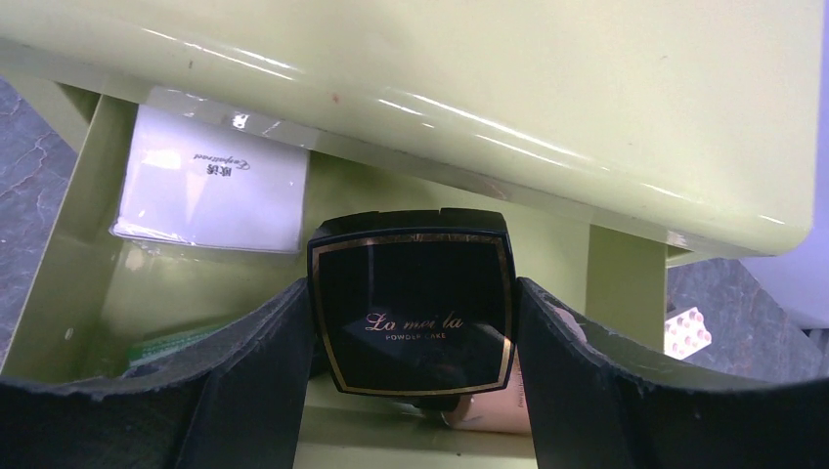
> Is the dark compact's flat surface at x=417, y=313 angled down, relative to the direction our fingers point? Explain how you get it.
Normal (right, down, forward): [0.01, 0.23, -0.97]
Fingers: [0.00, -0.77, 0.64]
Result: No
